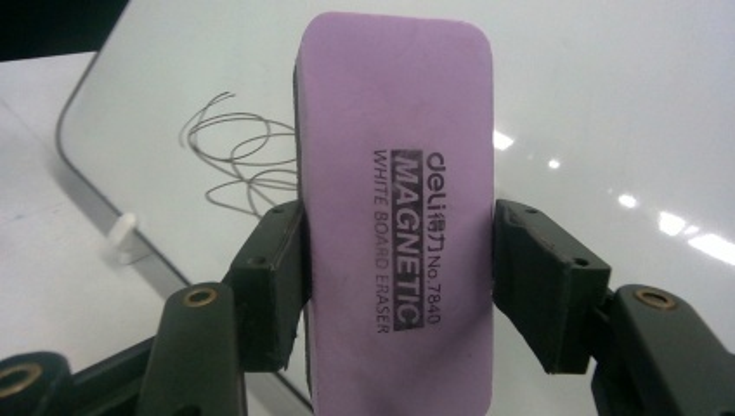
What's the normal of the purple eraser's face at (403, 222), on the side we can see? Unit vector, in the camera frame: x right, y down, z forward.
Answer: [0.15, 0.01, -0.99]
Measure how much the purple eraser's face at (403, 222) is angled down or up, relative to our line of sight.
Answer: Down by 3°.
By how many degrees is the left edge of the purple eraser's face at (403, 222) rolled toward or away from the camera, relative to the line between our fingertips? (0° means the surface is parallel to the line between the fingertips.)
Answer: Toward the camera by 8°.
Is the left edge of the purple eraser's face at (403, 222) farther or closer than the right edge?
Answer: Closer.
